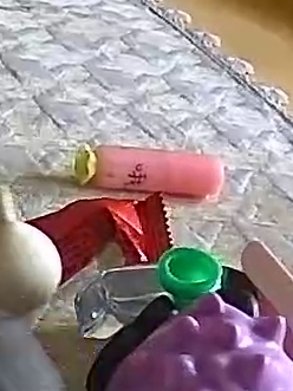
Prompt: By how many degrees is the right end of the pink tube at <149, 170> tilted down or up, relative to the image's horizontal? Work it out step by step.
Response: Ends: right <223, 177>; left <74, 165>
Result: 5° down

